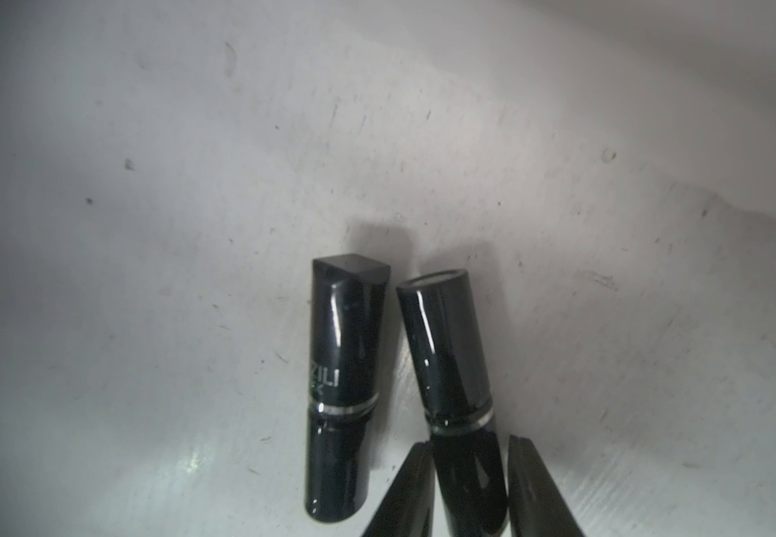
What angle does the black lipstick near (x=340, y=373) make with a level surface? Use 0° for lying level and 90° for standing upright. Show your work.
Ends: lower (x=332, y=522); upper (x=348, y=253)
Axis, upper to lower (right, down, forward): [-0.10, 0.97, 0.24]
Up: [-0.28, 0.16, -0.95]
Result: 2 degrees.
